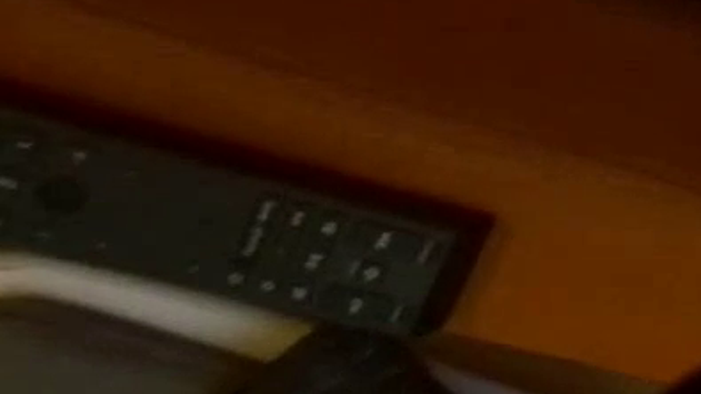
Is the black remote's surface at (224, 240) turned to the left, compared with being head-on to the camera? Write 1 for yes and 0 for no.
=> 1
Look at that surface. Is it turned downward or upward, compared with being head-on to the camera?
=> Down.
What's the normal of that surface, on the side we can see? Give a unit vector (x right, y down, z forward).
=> x=-0.21, y=0.50, z=-0.84
